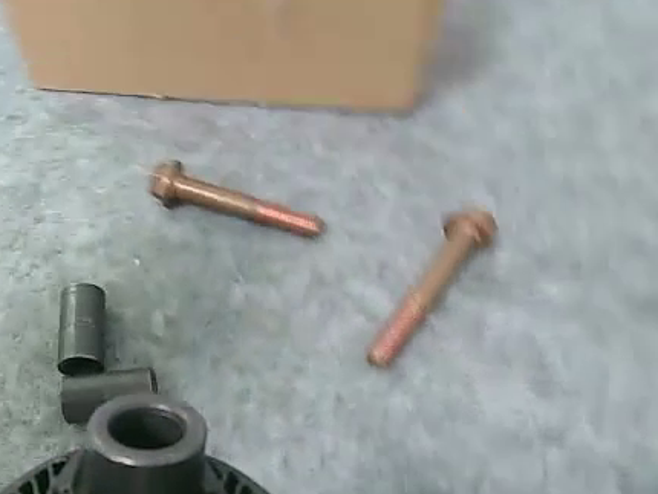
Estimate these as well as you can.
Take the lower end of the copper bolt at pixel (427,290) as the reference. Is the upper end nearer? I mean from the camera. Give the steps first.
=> Ends: upper (483,210); lower (374,365)
Axis, lower to upper (right, down, forward): (0.53, -0.71, 0.47)
Result: no
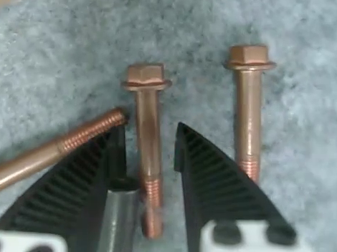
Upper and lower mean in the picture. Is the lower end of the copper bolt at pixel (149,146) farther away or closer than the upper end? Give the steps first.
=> Ends: lower (155,238); upper (143,63)
Axis, upper to lower (right, down, forward): (0.05, 0.95, 0.29)
Result: farther away
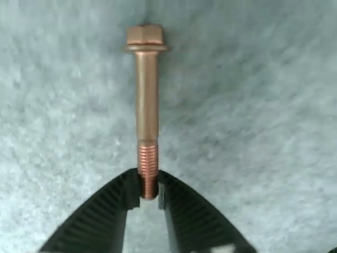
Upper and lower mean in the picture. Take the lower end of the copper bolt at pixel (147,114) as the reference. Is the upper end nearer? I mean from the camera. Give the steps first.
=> Ends: upper (146,24); lower (148,199)
Axis, lower to upper (right, down, forward): (0.02, -0.93, -0.37)
Result: yes
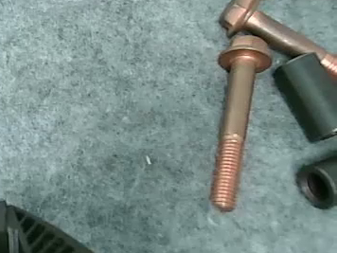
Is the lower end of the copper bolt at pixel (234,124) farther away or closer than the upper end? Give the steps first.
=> Ends: lower (221,210); upper (248,35)
Axis, upper to lower (right, down, forward): (-0.17, 0.91, -0.38)
Result: closer
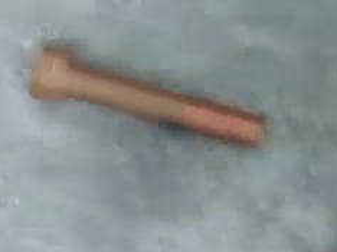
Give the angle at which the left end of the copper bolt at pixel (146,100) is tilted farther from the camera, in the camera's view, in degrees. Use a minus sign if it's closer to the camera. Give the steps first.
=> Ends: left (33,69); right (265,134)
Axis, right to left (right, down, forward): (-0.92, -0.29, -0.28)
Result: -14
